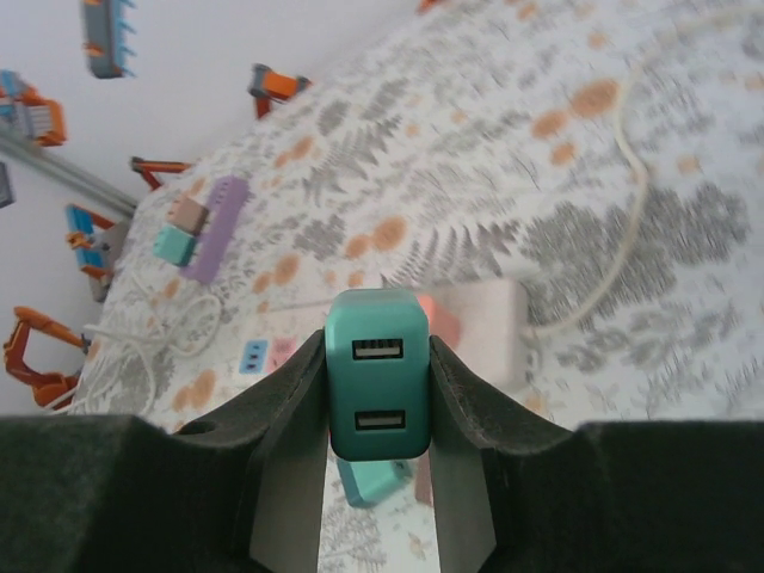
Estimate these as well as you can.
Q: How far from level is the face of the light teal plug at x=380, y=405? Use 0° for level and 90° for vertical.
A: 49°.
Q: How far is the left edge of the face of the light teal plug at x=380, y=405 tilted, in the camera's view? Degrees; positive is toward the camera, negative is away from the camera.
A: -1
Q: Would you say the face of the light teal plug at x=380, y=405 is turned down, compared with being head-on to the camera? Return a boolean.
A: True
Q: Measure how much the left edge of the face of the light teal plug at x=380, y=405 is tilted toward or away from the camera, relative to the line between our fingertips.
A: 0°.
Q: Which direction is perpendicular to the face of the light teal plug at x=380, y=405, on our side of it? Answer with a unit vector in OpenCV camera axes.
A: [-0.01, 0.12, -0.99]
